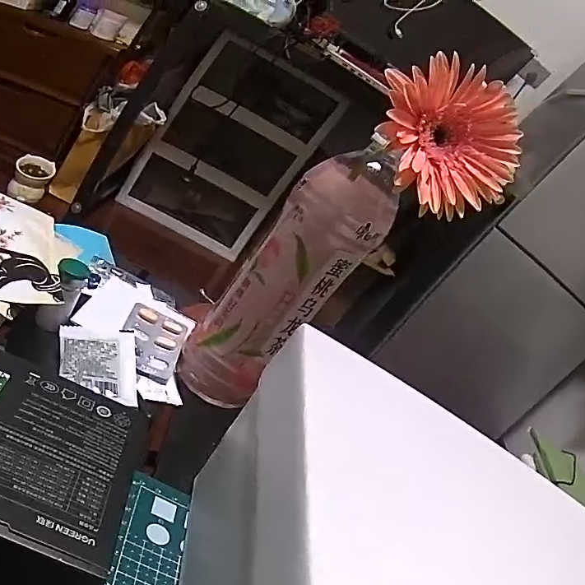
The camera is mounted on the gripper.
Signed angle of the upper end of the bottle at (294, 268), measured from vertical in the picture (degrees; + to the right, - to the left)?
39
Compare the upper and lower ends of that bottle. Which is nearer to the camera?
upper
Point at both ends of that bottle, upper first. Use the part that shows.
(397, 147) and (199, 396)
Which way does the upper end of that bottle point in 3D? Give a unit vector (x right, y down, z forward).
[0.58, -0.76, -0.30]
